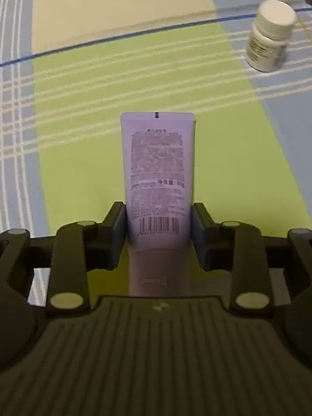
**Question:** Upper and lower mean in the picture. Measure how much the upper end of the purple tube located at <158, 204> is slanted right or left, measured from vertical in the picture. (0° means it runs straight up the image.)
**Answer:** 0°

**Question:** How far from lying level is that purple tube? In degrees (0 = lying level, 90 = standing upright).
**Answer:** 24°

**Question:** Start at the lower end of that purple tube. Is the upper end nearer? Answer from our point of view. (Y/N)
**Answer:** Y

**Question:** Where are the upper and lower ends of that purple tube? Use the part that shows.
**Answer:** <159, 112> and <158, 296>

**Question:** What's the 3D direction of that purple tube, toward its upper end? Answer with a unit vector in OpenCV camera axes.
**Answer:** (0.00, -0.97, -0.24)

